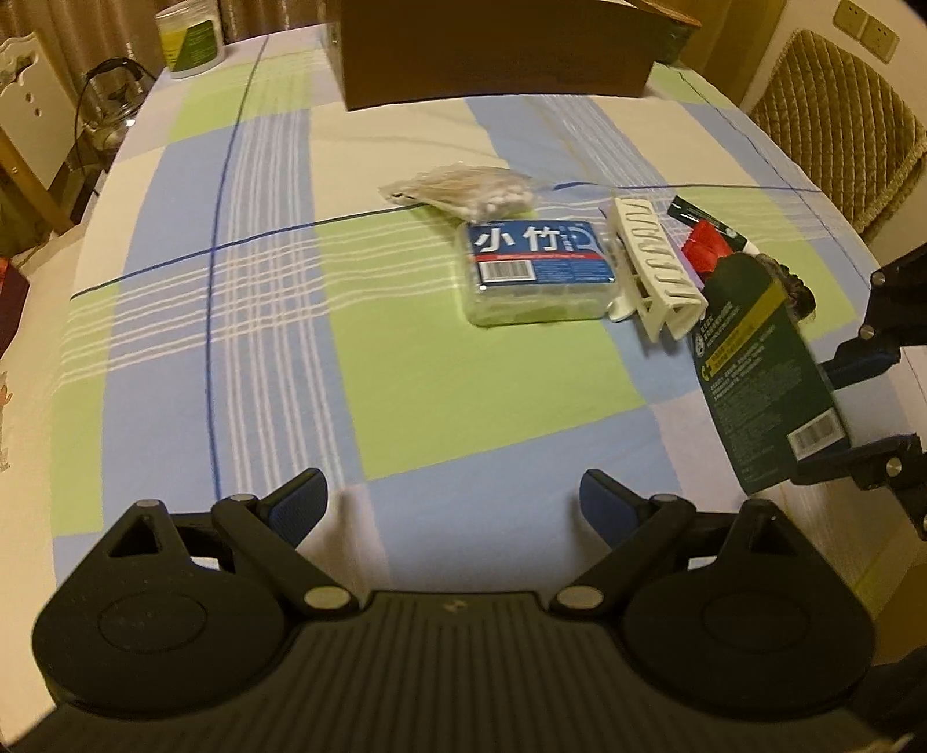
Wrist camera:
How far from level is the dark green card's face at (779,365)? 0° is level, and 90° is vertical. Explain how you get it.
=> Normal (right, down, forward): [-0.99, 0.13, 0.00]
Up: [0.09, -0.44, -0.89]
Result: 81 degrees.
